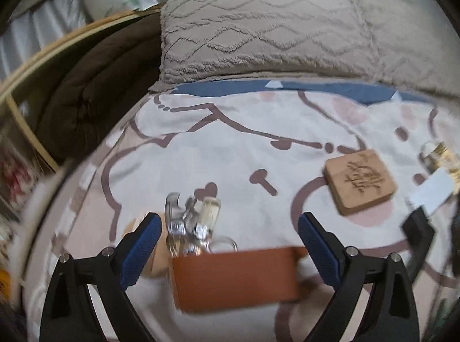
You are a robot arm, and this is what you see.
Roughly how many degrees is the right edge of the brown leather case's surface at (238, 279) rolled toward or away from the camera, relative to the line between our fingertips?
Away from the camera by 3 deg
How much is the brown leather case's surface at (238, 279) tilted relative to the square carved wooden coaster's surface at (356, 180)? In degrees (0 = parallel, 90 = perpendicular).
22 deg
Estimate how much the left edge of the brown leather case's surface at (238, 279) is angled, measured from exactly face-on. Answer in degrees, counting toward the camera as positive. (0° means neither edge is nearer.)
7
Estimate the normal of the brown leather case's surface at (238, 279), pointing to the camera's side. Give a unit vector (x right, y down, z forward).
[0.08, -0.52, -0.85]
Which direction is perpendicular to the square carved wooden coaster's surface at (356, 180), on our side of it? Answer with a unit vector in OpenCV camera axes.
[-0.26, -0.62, -0.74]
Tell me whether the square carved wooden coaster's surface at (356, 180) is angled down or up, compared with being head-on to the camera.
Up
